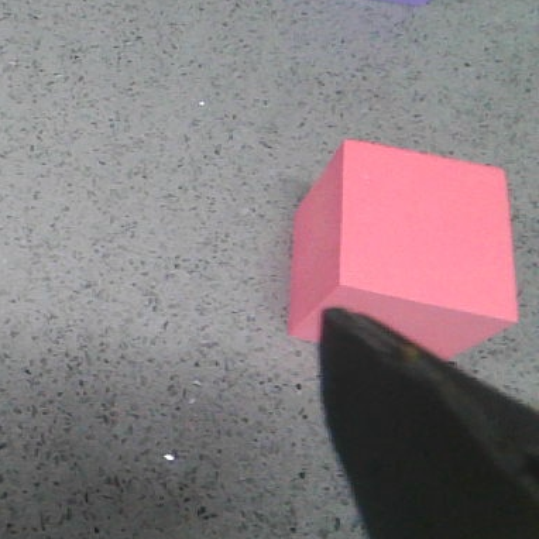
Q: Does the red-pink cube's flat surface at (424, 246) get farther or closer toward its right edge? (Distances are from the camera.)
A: farther
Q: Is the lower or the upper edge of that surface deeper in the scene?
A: the upper edge
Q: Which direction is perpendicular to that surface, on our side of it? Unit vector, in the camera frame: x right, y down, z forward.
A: (0.26, -0.37, -0.89)
